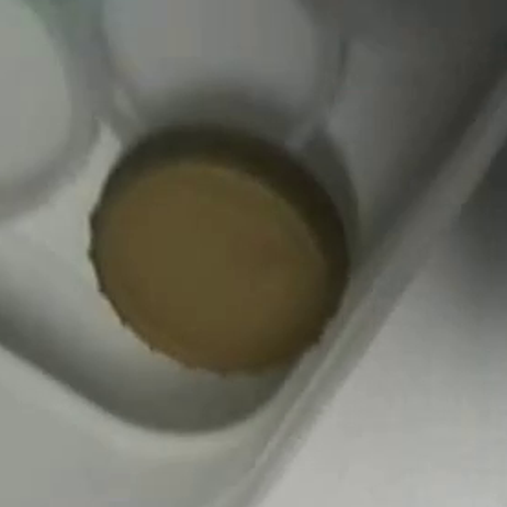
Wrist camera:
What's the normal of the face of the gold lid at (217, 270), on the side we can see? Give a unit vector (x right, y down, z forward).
(-0.16, 0.39, -0.91)
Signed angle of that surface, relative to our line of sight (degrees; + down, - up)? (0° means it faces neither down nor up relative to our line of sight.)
24
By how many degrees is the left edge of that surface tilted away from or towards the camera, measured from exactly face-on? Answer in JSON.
{"direction": "away", "degrees": 11}
